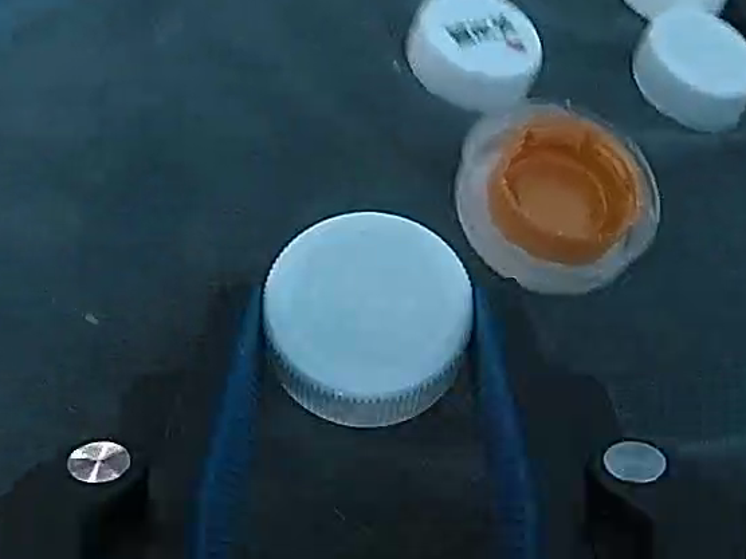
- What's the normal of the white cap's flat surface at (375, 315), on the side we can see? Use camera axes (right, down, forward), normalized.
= [0.03, -0.45, -0.89]
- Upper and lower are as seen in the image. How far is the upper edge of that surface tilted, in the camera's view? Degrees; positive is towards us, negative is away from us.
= -24
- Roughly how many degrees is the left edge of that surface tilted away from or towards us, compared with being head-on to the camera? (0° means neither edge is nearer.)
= towards by 2°
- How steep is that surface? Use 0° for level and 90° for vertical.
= 5°
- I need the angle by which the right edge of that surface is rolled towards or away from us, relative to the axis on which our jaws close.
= 0°
